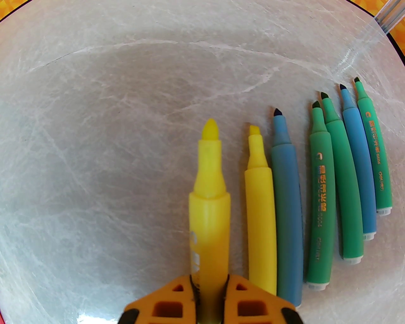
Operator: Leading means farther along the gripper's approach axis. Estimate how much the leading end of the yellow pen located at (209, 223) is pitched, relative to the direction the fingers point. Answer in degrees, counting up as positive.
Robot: 62
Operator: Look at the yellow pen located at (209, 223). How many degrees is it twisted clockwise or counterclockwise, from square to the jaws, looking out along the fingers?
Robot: Clockwise by 1°
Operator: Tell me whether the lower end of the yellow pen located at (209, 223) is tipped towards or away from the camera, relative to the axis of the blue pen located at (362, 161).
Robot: Away from the camera
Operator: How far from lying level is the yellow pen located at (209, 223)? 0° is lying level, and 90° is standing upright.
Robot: 10°
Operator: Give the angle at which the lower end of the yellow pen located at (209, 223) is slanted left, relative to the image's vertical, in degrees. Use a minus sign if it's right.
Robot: 0
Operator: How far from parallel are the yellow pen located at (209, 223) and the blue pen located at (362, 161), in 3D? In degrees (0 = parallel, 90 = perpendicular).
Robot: 12°
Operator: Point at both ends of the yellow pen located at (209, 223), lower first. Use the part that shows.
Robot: (208, 323) and (209, 118)
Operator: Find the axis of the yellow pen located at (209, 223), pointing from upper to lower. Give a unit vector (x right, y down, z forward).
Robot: x=0.00, y=1.00, z=-0.07
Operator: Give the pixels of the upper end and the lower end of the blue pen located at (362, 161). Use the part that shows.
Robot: (340, 84) and (369, 240)
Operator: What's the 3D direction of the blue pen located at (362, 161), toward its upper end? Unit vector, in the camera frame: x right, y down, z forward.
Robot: x=-0.03, y=-0.96, z=0.27
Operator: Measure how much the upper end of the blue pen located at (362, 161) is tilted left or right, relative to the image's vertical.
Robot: Left by 10°
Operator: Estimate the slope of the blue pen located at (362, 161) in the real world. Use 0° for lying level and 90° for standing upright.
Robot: 2°
